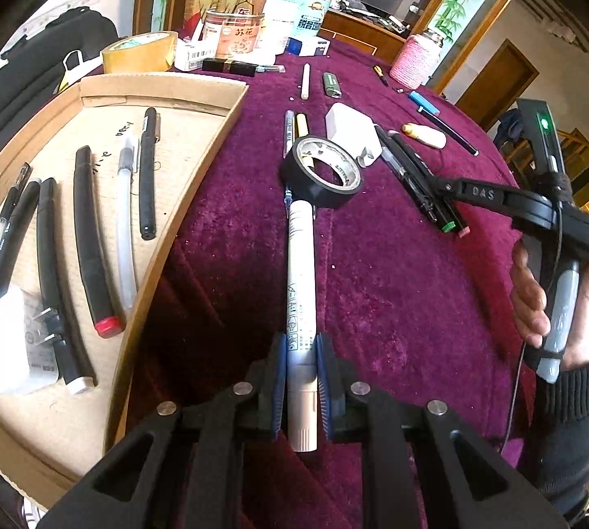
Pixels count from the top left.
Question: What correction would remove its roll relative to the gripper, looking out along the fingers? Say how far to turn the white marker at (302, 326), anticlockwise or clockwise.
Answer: 0 deg

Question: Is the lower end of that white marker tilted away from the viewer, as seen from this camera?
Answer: no

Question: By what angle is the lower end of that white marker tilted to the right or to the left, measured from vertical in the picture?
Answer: 0 deg

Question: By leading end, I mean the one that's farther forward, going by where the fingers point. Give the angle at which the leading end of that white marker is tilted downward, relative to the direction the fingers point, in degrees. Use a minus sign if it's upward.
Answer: -50

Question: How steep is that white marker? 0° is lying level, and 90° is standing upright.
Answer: 0 deg

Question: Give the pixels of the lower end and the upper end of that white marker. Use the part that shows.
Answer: (302, 452) and (301, 200)

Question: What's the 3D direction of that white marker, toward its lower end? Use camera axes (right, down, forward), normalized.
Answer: (-0.01, 0.89, -0.45)

